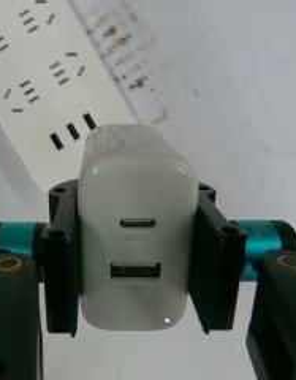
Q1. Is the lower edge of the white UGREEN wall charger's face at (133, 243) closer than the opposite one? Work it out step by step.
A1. Normal (right, down, forward): (0.15, 0.28, -0.95)
Result: no

